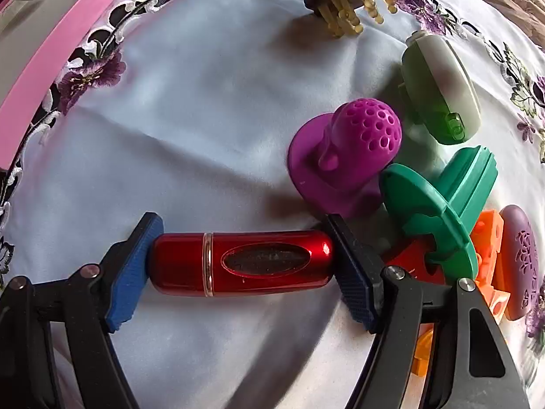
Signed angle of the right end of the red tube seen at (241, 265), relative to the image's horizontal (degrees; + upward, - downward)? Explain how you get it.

Ends: right (333, 254); left (148, 266)
Result: 4

